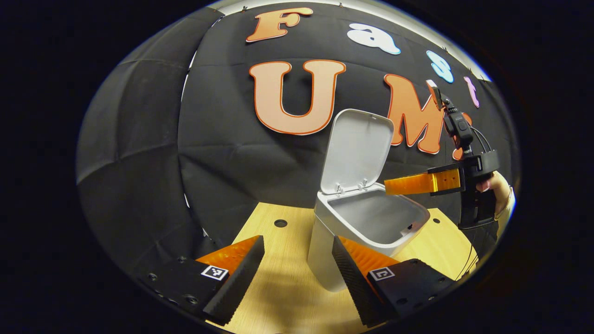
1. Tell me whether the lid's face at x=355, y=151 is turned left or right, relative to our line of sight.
right
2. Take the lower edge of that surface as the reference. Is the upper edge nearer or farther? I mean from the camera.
nearer
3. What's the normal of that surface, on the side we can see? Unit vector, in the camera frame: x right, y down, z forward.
(0.39, 0.42, -0.82)
